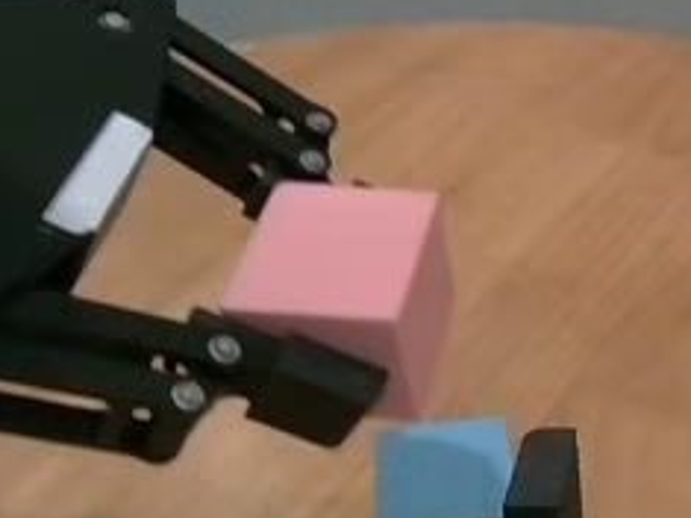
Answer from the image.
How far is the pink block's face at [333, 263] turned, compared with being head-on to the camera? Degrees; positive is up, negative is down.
42
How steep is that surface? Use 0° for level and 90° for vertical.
12°
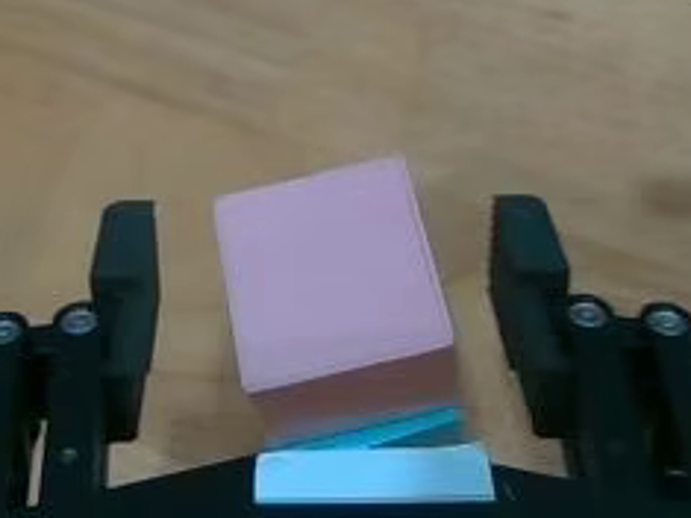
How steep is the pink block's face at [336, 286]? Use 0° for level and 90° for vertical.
2°
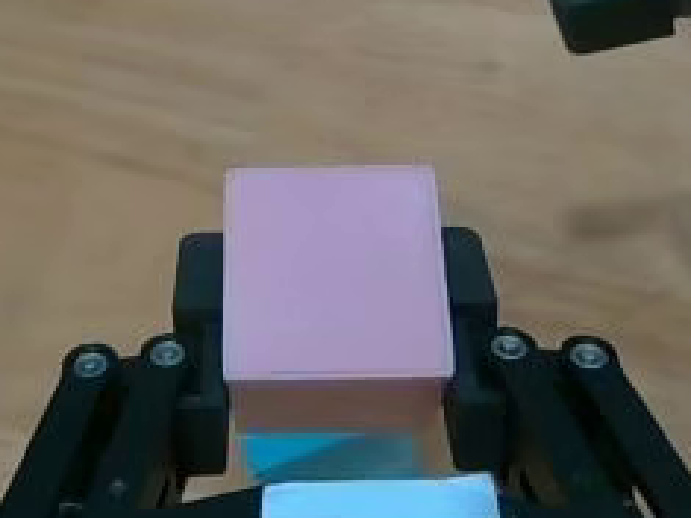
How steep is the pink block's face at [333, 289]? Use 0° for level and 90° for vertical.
10°
